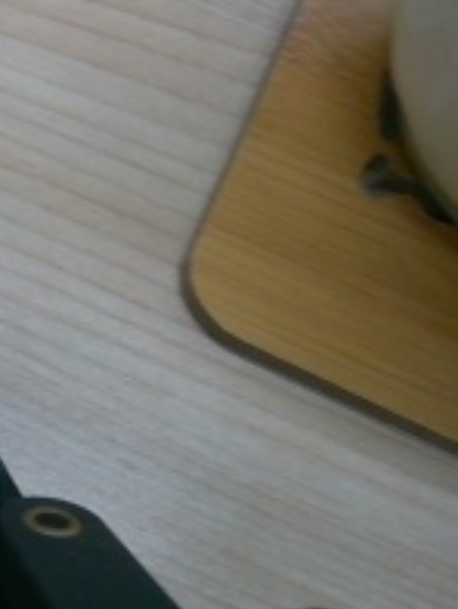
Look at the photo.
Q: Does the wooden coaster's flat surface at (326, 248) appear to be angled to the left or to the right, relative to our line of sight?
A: To the right
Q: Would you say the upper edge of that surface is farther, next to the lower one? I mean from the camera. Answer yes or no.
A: Yes
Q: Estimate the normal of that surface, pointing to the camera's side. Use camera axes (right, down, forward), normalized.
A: x=0.49, y=-0.37, z=-0.79
